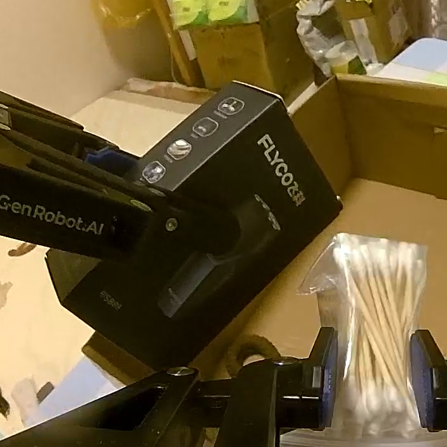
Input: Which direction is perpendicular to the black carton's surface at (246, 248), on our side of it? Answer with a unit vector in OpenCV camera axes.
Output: x=0.41, y=0.21, z=-0.89
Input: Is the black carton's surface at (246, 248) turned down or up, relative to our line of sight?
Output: Down.
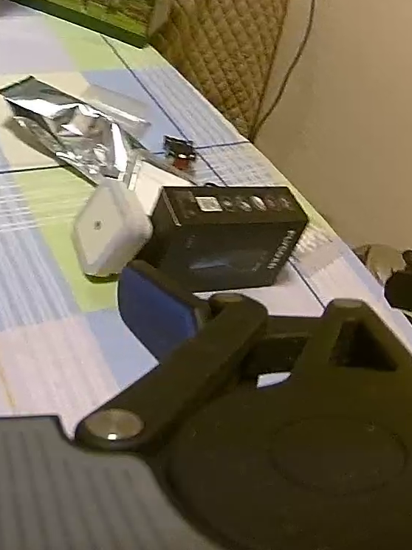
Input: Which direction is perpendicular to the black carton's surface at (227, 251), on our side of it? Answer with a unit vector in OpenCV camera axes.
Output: x=0.35, y=0.73, z=-0.58
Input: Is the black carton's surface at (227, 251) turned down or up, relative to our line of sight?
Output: Down.
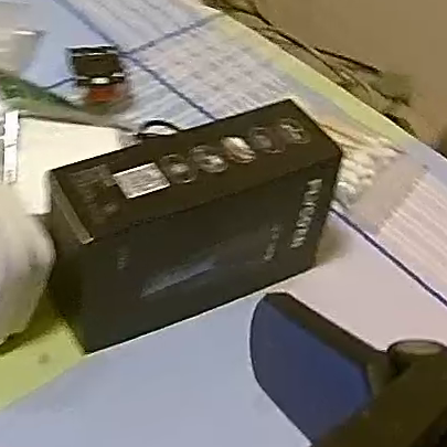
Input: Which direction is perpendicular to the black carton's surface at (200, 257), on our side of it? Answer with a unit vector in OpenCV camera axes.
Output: x=0.51, y=0.65, z=-0.56
